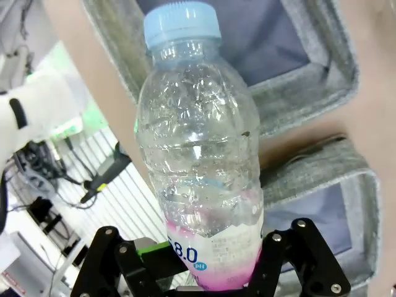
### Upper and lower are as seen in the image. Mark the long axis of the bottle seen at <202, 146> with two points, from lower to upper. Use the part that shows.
<227, 289> and <174, 3>

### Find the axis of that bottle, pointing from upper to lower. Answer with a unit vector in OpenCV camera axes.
[0.18, 0.98, 0.01]

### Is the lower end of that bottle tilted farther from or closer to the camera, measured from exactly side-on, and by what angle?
0°

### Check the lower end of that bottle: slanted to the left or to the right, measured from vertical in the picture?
to the right

